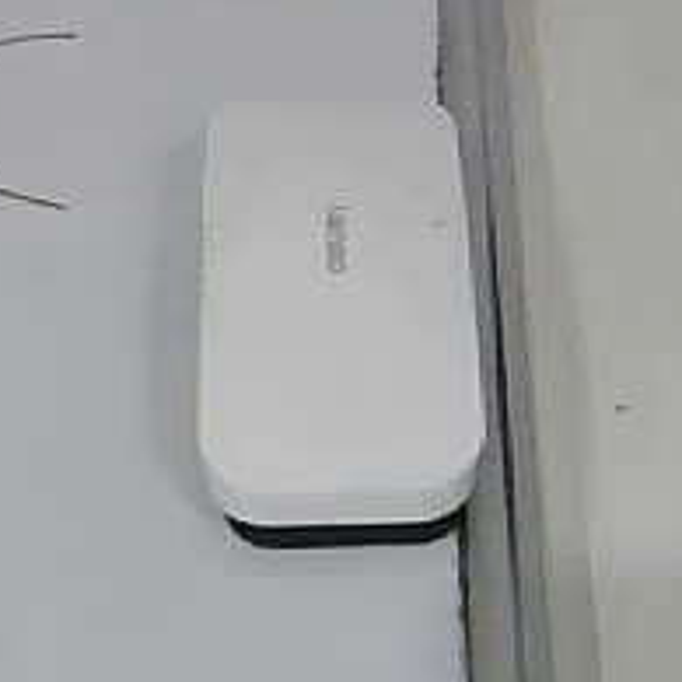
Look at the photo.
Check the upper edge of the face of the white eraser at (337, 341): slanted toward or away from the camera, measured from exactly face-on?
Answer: away from the camera
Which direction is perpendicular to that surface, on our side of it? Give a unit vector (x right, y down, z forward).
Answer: (-0.01, -0.71, -0.70)
